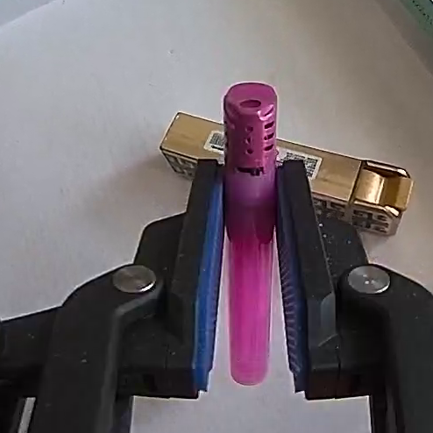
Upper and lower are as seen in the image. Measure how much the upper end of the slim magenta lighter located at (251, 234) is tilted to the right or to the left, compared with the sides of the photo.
0°
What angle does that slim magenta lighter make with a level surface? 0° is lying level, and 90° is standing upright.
50°
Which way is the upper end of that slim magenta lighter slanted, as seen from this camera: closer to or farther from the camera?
Closer
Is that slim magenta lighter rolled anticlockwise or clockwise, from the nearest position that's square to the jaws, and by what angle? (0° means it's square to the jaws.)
Anticlockwise by 1°
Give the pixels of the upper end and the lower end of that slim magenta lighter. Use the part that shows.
(250, 82) and (251, 386)
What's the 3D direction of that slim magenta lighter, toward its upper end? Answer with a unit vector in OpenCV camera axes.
[-0.03, -0.82, -0.56]
